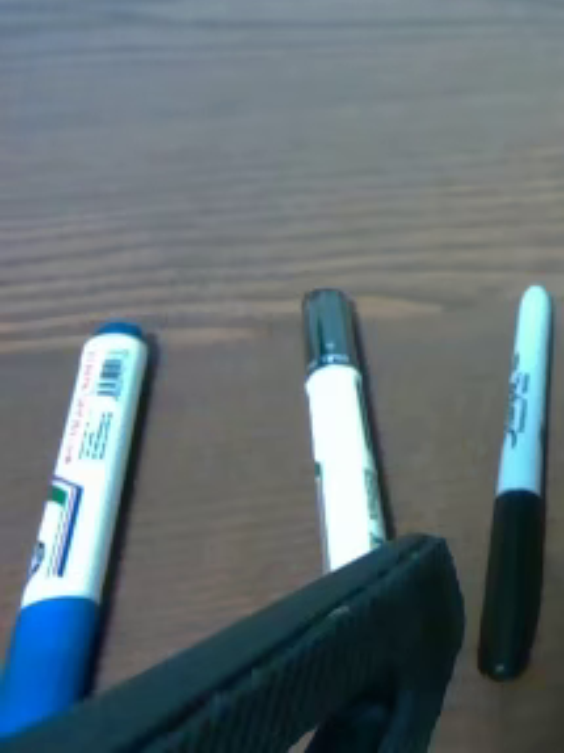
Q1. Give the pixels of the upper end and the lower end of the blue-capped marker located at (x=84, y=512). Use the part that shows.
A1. (x=117, y=321) and (x=42, y=728)

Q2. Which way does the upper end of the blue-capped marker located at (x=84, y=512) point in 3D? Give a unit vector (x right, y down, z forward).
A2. (-0.02, -0.74, 0.67)

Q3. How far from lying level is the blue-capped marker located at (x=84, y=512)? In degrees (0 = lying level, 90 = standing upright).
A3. 2 deg

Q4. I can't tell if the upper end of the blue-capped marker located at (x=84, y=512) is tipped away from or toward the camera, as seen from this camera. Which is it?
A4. away

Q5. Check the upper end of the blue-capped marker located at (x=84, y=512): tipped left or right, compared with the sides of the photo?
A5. right

